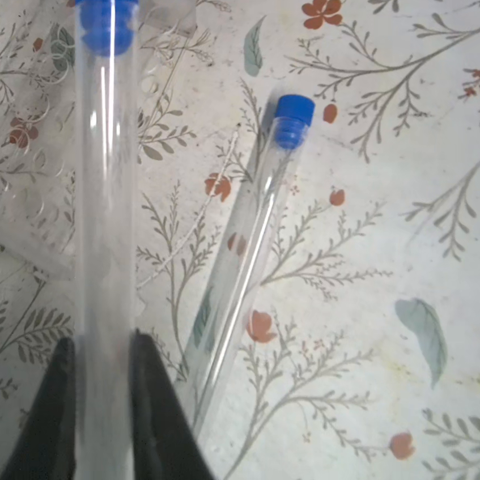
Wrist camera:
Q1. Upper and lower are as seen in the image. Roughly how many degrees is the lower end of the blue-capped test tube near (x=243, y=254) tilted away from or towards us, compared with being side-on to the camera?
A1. towards by 5°

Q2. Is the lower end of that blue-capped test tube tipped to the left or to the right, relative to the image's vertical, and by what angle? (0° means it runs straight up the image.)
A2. left by 19°

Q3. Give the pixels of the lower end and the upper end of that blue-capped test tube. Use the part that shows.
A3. (x=183, y=428) and (x=297, y=95)

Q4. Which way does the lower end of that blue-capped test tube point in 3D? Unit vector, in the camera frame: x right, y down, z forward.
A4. (-0.36, 0.93, -0.10)

